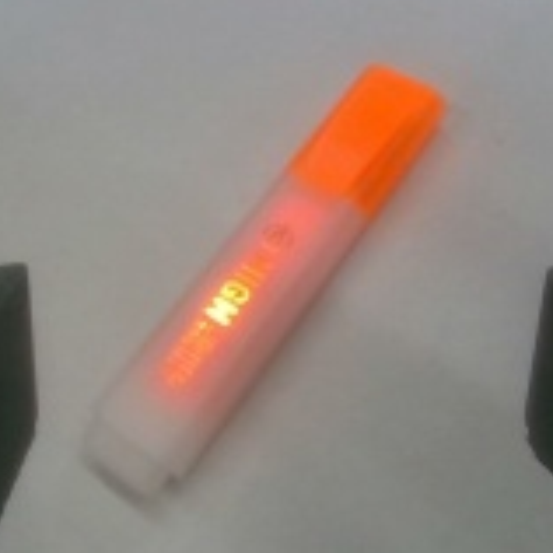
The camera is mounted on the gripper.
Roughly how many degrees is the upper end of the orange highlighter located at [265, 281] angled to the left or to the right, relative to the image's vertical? 38° right
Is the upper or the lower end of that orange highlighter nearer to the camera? lower
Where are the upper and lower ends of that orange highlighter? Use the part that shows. [420, 79] and [111, 480]
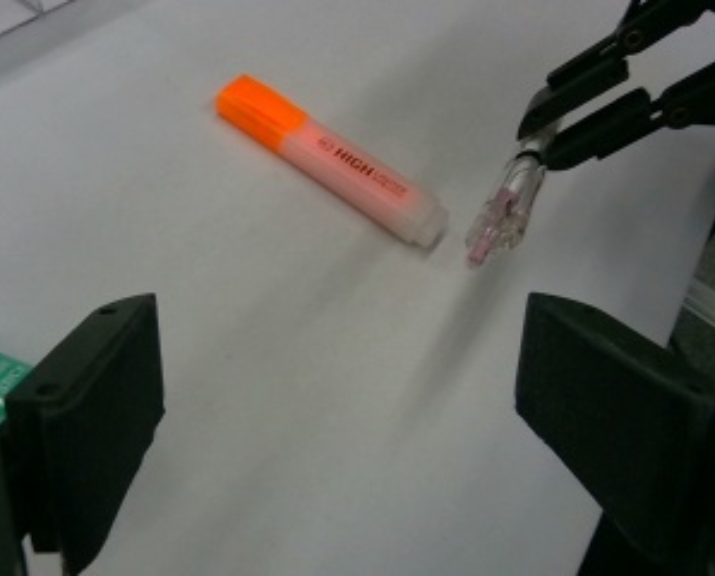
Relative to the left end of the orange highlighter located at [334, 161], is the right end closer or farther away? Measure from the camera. closer
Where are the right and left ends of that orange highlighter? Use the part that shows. [439, 235] and [224, 85]
